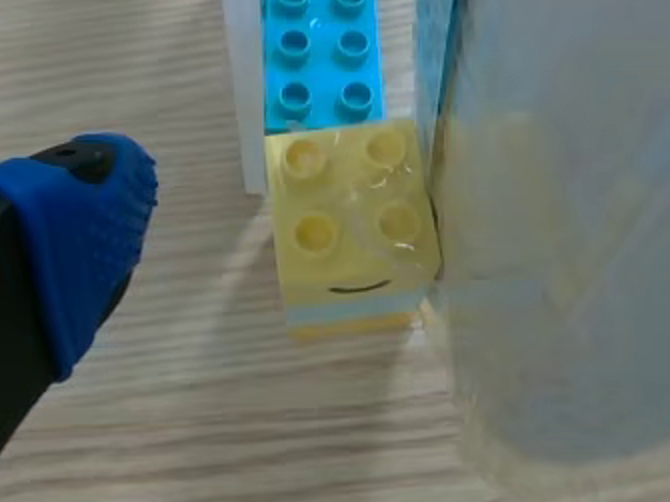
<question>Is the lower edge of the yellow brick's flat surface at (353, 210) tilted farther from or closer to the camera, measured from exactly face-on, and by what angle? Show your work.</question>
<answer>Normal (right, down, forward): [-0.02, -0.15, -0.99]
Result: 11° closer</answer>
